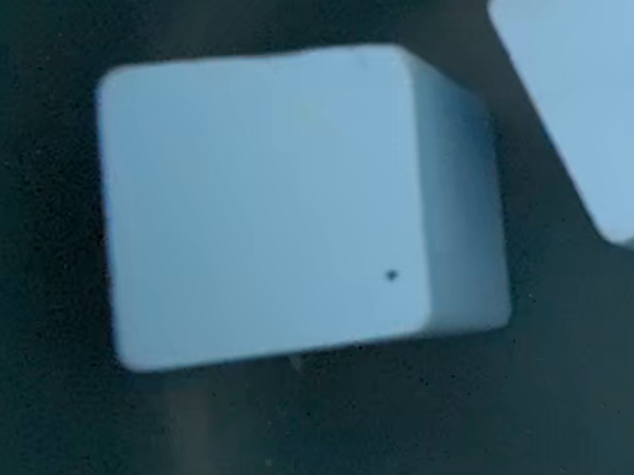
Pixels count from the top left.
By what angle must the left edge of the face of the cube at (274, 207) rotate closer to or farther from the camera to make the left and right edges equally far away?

turn it 27 degrees closer to the camera

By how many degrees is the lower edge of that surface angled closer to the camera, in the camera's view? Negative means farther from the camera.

6

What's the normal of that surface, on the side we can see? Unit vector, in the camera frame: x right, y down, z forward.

x=-0.42, y=-0.08, z=-0.90

